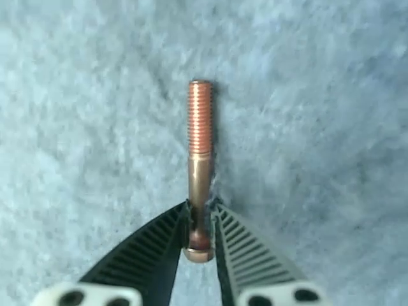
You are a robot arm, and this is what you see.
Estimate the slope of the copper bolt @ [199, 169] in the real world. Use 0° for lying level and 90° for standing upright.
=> 11°
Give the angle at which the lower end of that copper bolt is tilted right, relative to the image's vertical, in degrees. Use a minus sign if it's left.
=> 0
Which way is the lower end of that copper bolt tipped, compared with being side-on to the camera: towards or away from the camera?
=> away from the camera
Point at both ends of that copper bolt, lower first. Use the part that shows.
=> [198, 262] and [199, 80]
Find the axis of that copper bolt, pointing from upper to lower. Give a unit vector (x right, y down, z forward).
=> x=-0.01, y=0.97, z=0.23
